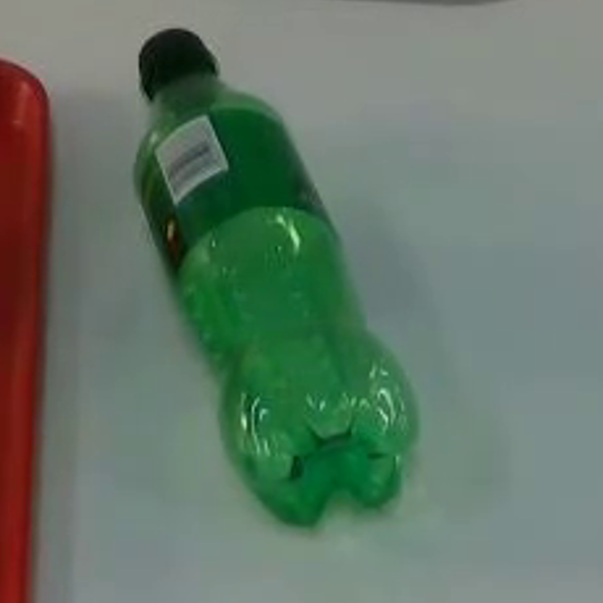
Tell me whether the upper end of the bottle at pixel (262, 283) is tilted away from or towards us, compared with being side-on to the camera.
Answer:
away
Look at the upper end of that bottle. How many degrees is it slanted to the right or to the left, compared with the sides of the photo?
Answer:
21° left
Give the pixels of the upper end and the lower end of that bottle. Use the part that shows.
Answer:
(166, 31) and (352, 517)
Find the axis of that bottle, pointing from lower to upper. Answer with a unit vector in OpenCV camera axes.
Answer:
[-0.28, -0.70, 0.66]
